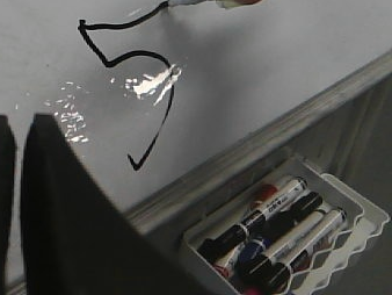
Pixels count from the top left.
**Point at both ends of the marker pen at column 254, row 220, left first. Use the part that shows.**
column 203, row 259 and column 305, row 181

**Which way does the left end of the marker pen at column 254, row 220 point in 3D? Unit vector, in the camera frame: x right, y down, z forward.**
x=-0.62, y=0.38, z=-0.69

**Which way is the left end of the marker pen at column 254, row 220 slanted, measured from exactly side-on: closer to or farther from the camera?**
closer

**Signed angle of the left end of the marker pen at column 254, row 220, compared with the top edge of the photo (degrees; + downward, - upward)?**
37

